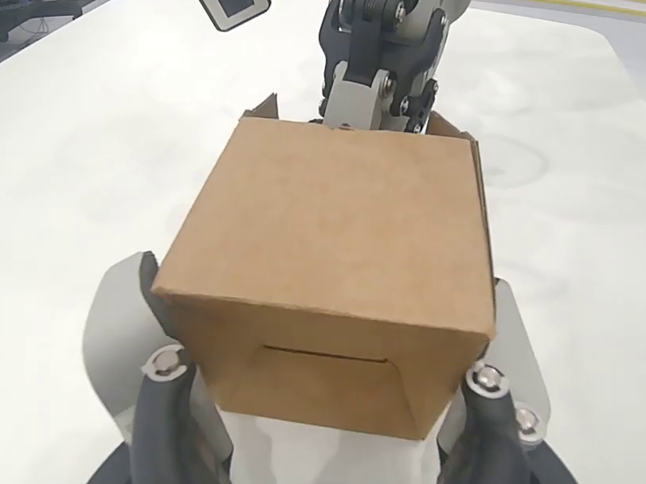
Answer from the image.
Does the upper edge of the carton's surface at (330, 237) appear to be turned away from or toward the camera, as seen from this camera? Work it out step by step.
Normal (right, down, forward): x=0.01, y=-0.67, z=-0.74
Result: Away.
